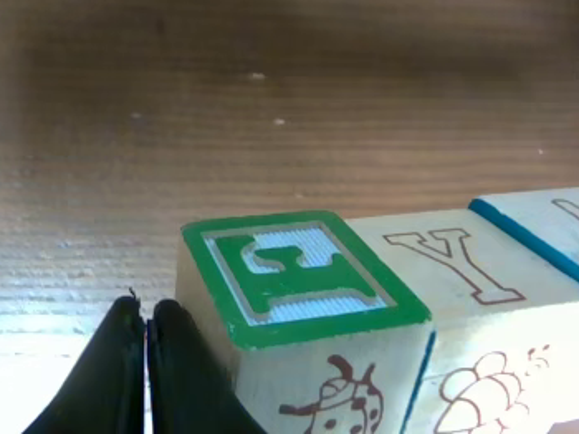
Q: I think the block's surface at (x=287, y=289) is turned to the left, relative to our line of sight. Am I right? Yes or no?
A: No.
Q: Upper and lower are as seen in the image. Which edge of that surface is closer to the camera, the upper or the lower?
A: Lower.
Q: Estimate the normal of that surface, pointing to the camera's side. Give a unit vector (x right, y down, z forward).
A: x=0.19, y=-0.80, z=-0.57
